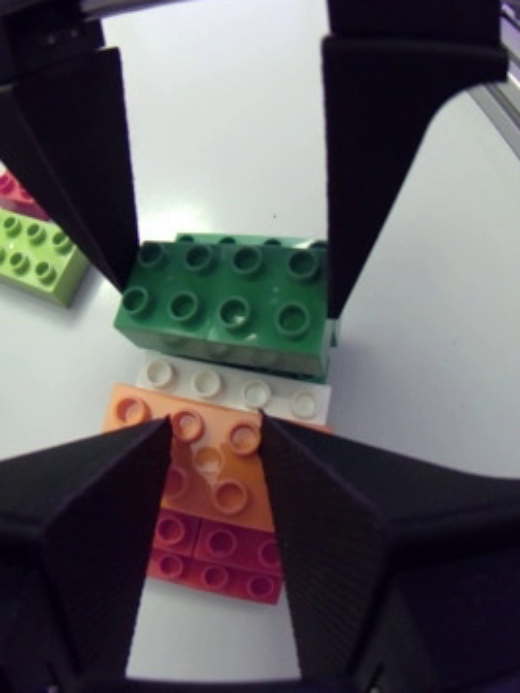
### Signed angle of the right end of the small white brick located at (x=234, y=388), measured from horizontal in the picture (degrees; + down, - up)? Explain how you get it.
Ends: right (x=329, y=407); left (x=139, y=367)
Result: 12

